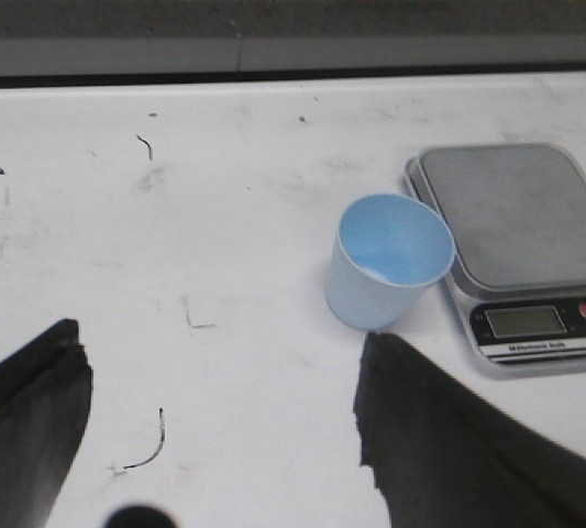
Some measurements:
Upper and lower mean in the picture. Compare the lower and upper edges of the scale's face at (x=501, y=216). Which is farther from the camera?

Upper.

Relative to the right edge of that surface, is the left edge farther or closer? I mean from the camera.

Closer.

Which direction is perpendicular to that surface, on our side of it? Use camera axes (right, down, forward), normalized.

[0.15, -0.53, -0.83]

